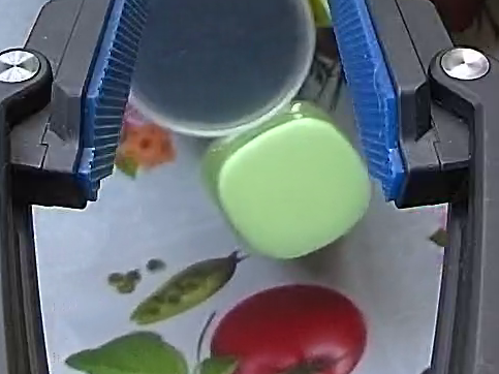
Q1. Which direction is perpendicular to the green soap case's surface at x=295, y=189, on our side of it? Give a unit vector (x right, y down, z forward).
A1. x=0.08, y=0.19, z=-0.98

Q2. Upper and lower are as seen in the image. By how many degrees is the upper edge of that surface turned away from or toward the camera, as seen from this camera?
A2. Toward by 11 degrees.

